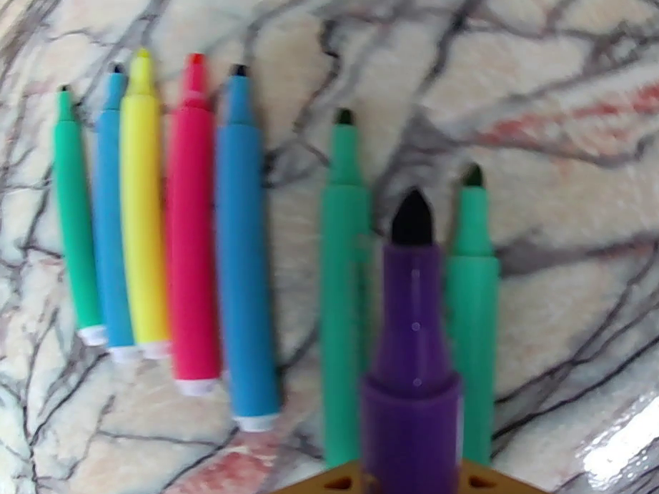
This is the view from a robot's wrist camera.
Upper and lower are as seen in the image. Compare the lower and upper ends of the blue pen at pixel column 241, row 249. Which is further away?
The upper end

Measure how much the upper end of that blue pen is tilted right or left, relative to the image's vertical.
Left by 3 degrees

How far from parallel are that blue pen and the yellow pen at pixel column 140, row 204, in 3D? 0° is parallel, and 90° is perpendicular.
6 degrees

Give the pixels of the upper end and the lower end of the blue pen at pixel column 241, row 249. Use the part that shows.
column 242, row 65 and column 259, row 431

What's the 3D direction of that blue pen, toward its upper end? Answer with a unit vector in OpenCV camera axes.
[-0.07, -0.99, 0.13]

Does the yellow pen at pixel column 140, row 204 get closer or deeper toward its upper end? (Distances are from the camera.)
Deeper

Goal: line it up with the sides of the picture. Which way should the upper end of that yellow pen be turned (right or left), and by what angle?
Turn it right by 2 degrees

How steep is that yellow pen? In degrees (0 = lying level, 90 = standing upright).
1 degree

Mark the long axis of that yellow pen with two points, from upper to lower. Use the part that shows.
column 144, row 48 and column 157, row 358

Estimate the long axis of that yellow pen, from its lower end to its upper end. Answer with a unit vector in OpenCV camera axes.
[-0.17, -0.97, 0.17]

